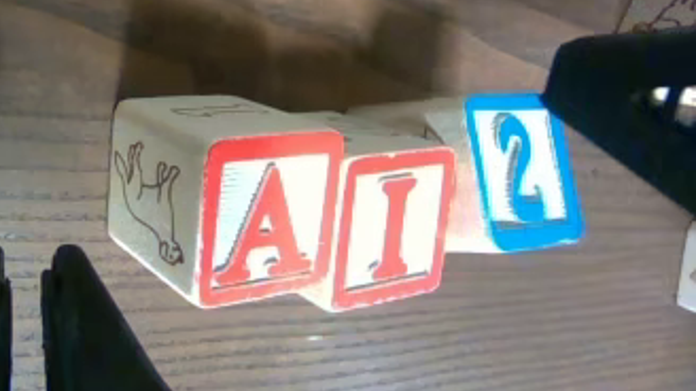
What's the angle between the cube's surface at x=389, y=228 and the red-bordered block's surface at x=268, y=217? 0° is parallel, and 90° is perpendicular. 0°.
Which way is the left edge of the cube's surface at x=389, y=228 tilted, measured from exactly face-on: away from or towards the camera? Towards.
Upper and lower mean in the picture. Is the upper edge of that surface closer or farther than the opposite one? Closer.
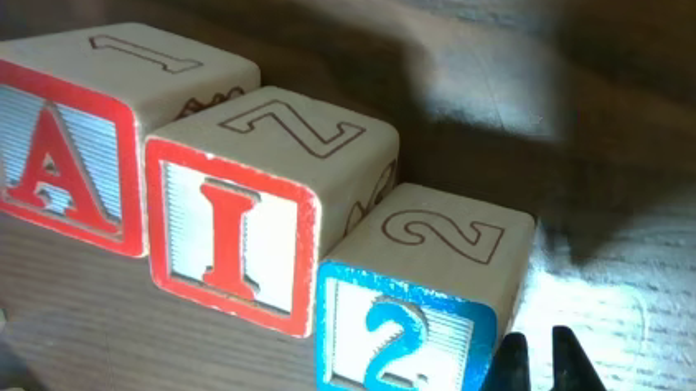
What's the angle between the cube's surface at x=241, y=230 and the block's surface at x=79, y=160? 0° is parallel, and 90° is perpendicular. 1°.
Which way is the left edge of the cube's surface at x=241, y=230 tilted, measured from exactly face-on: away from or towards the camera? Away.
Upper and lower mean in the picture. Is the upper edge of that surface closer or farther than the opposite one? Closer.
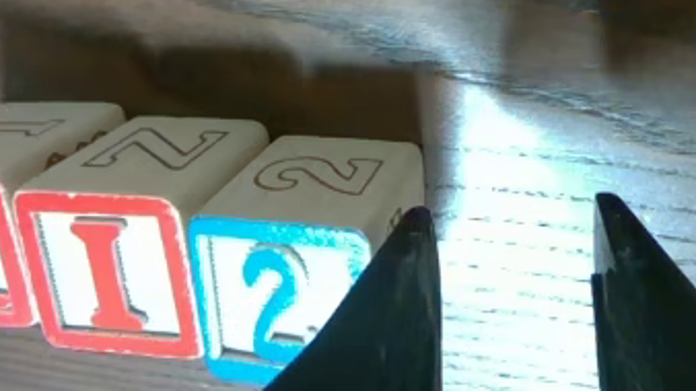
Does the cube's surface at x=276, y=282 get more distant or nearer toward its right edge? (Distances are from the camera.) Nearer.
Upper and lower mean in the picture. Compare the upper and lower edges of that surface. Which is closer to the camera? Upper.
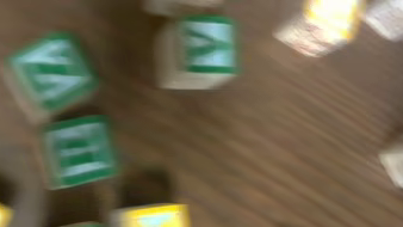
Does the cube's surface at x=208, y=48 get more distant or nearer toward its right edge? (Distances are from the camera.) More distant.
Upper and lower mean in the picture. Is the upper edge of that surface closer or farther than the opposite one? Farther.
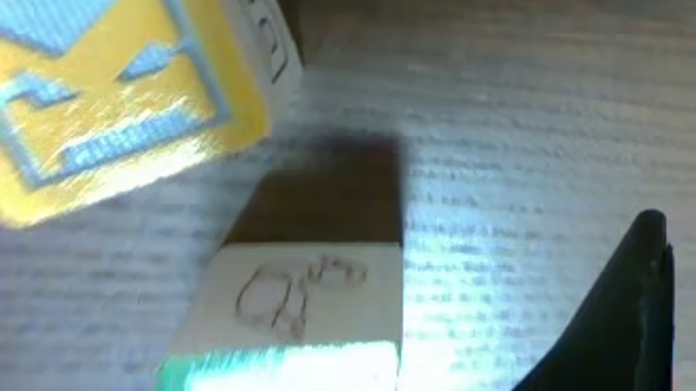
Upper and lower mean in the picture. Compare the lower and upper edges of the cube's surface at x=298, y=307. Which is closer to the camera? Lower.
